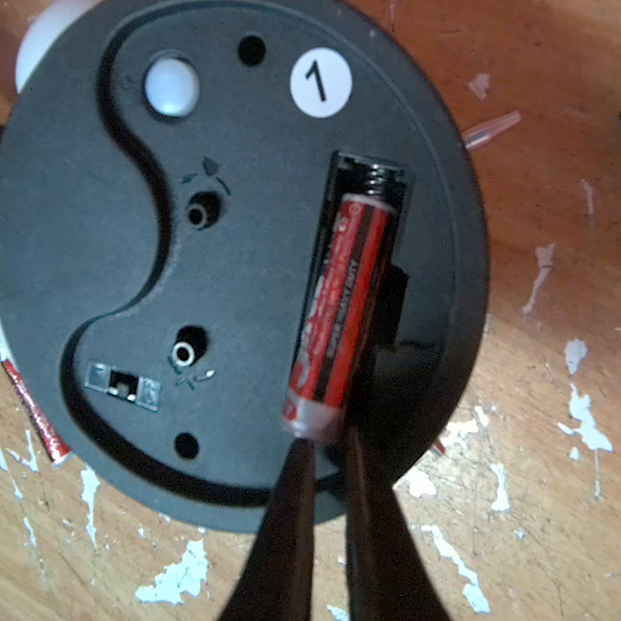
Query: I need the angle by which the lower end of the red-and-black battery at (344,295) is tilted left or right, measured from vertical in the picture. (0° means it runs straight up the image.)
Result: 16 degrees left
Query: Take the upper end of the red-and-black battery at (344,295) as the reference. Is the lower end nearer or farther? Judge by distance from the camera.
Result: Farther
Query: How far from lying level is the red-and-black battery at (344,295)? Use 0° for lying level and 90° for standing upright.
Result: 8 degrees
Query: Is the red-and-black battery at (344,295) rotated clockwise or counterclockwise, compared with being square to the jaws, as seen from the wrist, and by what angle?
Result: 18 degrees clockwise
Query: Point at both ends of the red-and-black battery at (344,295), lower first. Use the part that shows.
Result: (303,439) and (381,165)
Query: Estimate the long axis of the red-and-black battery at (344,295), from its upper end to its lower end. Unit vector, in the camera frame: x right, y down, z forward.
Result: (-0.29, 0.93, 0.23)
